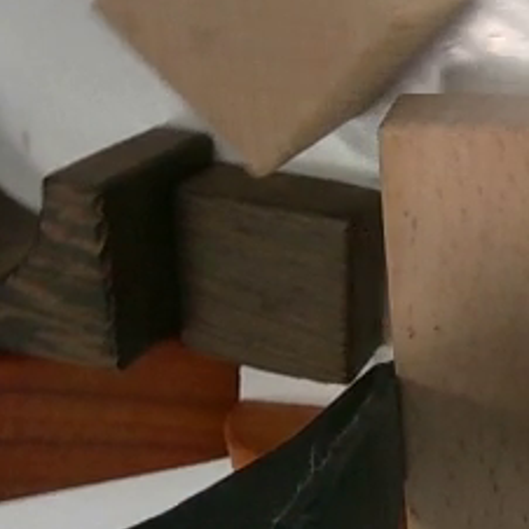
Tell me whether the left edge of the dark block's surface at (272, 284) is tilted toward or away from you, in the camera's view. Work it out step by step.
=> Normal (right, down, forward): [-0.44, 0.38, -0.82]
Result: Away from me
